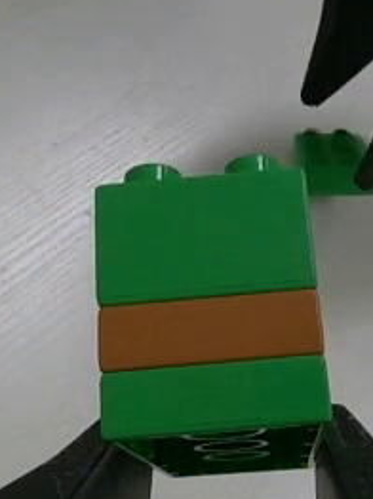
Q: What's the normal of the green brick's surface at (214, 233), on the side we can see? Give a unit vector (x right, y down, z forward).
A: (-0.12, -0.36, -0.92)
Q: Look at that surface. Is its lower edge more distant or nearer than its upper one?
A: nearer
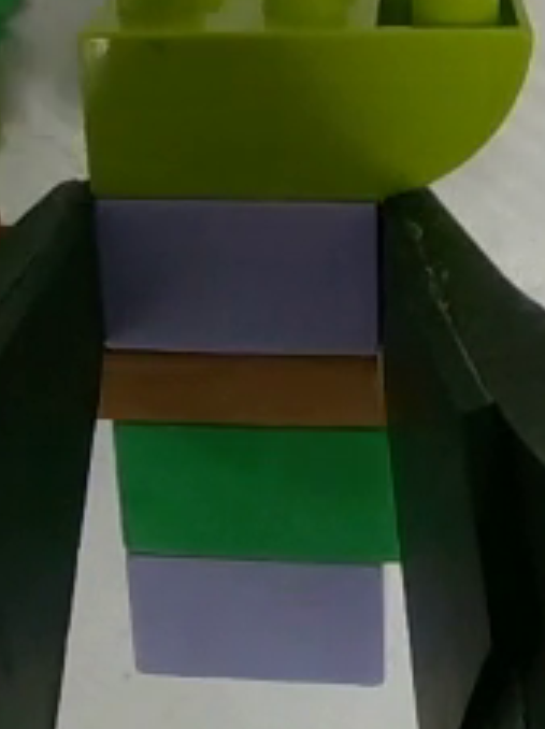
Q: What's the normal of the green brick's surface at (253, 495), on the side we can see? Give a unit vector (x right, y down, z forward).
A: (-0.09, 0.55, -0.83)
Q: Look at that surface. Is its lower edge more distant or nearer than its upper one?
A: more distant
